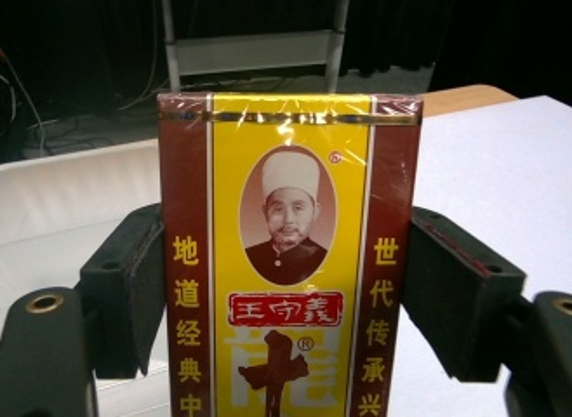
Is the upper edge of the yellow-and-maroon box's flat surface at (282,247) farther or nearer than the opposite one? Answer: nearer
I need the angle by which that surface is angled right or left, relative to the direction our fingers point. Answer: 0°
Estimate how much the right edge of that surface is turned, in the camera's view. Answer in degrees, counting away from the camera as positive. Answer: 6
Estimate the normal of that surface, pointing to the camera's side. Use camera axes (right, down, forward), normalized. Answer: [0.11, 0.20, -0.97]
